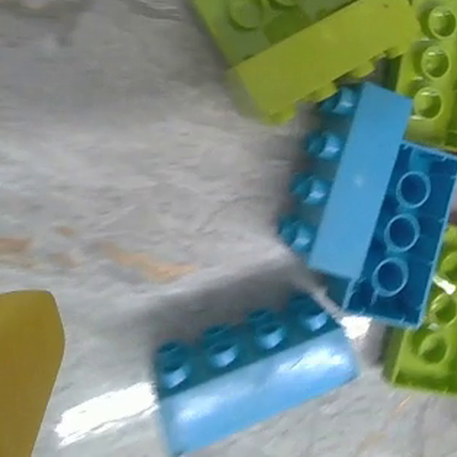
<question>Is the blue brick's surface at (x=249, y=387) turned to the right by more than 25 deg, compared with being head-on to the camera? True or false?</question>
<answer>false</answer>
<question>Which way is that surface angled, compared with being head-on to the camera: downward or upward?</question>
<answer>down</answer>
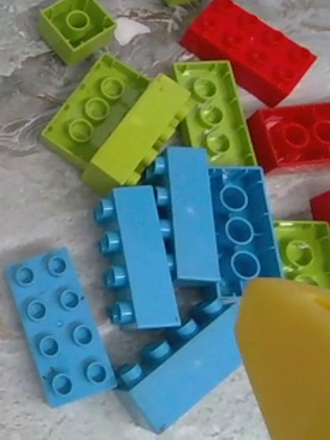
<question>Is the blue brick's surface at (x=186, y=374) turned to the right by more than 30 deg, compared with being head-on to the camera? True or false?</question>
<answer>false</answer>
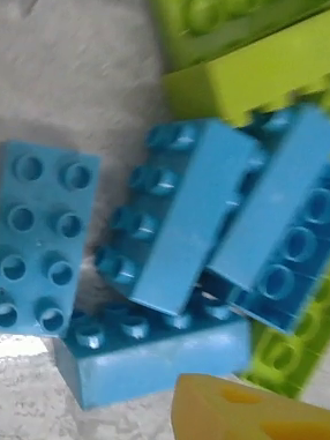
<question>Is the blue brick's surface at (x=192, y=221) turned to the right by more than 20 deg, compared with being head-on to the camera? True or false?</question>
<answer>true</answer>
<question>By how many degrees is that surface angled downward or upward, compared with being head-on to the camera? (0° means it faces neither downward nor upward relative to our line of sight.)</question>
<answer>10 deg down</answer>
